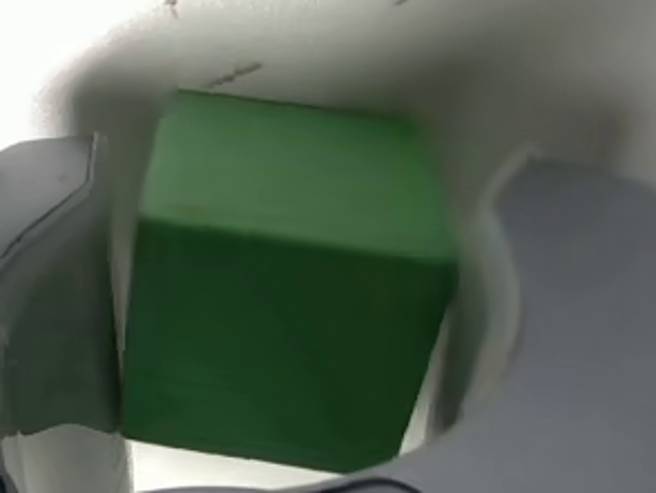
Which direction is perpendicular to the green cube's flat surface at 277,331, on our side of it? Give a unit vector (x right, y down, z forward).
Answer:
(0.05, 0.46, -0.89)
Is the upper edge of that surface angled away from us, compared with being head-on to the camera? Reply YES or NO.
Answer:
NO
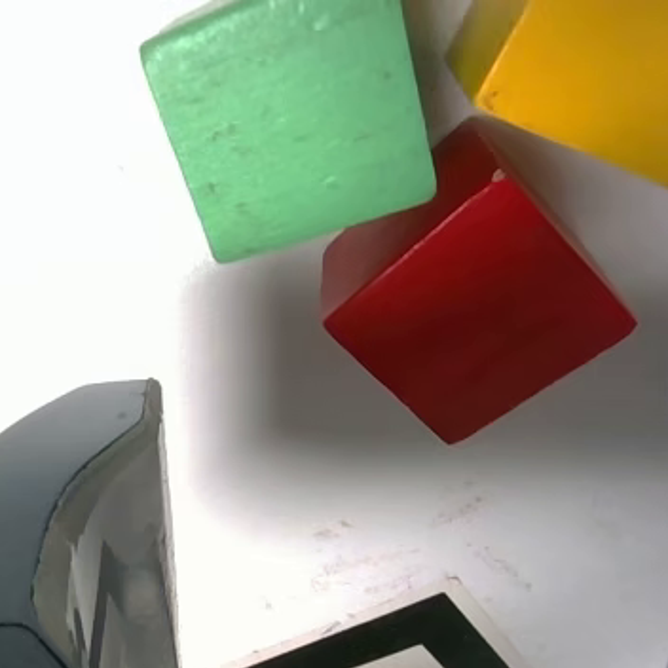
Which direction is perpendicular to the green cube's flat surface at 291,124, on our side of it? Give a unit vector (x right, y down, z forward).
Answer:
(0.03, 0.49, -0.87)
